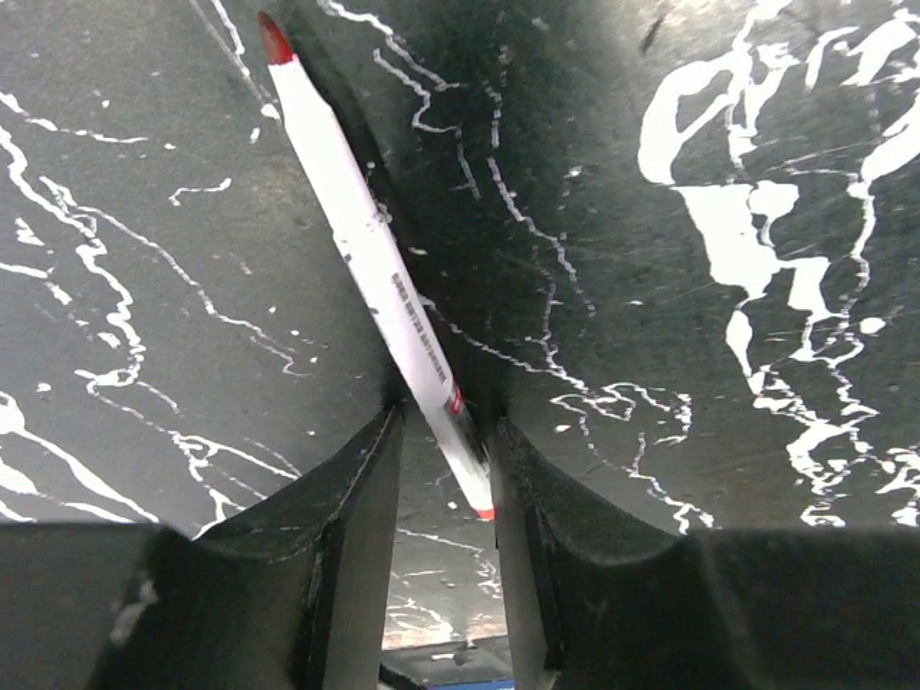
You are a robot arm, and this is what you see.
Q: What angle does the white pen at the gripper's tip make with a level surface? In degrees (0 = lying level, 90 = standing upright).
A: 2 degrees
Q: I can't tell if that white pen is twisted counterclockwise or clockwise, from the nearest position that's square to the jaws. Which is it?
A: CCW
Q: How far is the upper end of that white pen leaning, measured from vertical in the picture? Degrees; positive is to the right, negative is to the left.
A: -25
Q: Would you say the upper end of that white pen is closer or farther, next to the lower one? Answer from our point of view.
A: closer
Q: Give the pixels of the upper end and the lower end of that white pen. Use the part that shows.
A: (259,13) and (494,517)
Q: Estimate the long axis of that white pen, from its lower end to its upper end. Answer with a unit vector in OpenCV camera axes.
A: [-0.28, -0.72, -0.64]
